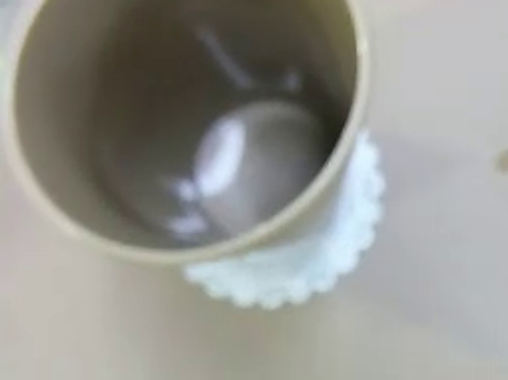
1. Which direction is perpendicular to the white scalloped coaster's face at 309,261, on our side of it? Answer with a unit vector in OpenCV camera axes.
[-0.14, -0.12, -0.98]
